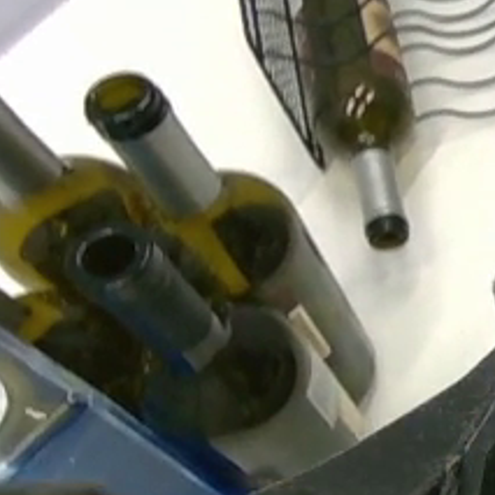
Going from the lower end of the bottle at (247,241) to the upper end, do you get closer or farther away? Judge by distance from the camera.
closer

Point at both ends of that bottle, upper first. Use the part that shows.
(95,83) and (383,381)

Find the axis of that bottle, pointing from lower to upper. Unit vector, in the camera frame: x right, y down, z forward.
x=-0.47, y=-0.53, z=-0.71

